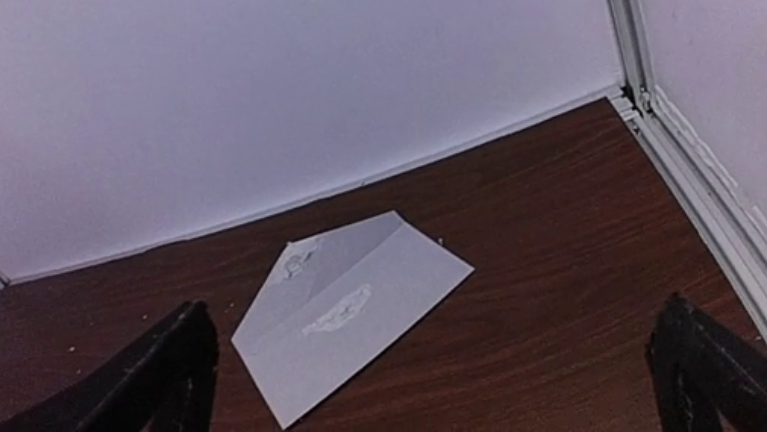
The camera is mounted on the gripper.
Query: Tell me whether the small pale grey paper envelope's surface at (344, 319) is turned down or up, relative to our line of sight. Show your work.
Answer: Normal (right, down, forward): [-0.40, -0.68, -0.62]
Result: Up
